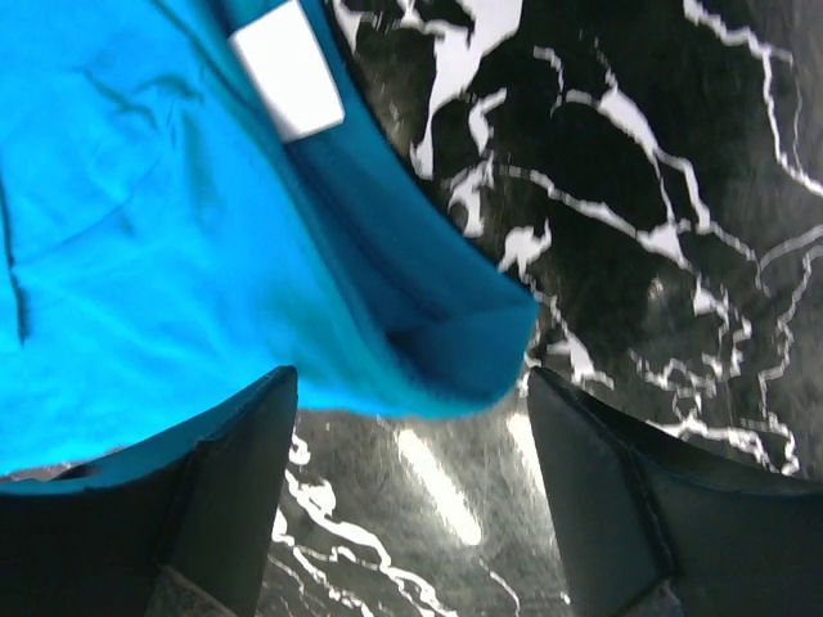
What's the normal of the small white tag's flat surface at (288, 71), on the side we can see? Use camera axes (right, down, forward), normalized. (-0.23, 0.54, -0.81)
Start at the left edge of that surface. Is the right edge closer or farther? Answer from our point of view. Closer
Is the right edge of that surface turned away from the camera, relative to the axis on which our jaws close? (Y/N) N
